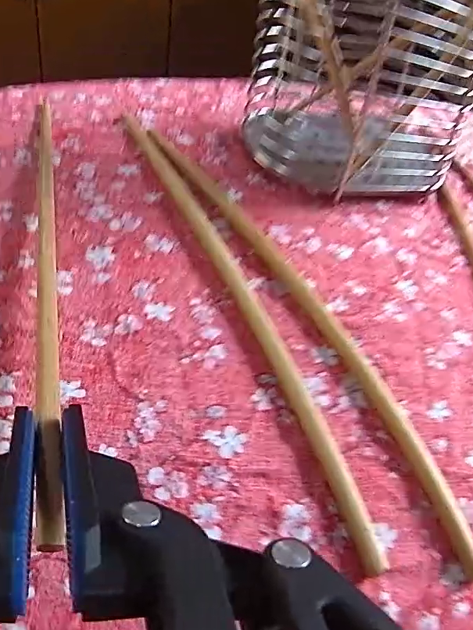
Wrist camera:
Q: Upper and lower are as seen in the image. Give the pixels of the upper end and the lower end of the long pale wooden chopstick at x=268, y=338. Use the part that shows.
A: x=125, y=116 and x=378, y=574
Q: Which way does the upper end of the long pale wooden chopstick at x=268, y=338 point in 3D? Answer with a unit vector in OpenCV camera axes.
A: (-0.42, -0.74, 0.52)
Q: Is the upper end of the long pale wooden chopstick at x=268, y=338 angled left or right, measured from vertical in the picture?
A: Left.
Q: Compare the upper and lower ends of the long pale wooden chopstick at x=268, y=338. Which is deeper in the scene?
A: Upper.
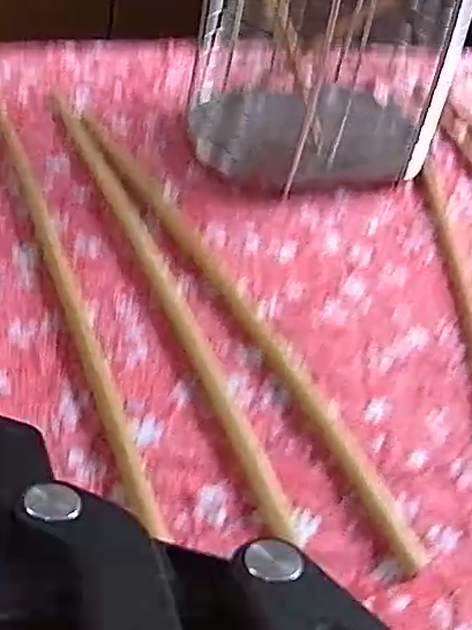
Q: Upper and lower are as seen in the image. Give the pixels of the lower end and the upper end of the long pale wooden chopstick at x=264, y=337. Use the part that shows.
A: x=423, y=568 and x=83, y=115
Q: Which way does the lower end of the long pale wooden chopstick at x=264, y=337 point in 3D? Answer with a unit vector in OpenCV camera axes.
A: (0.54, 0.69, -0.48)
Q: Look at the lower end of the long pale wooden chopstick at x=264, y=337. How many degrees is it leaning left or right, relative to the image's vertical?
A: 37 deg right.
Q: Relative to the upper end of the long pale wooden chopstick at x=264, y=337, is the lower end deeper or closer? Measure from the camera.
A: Closer.
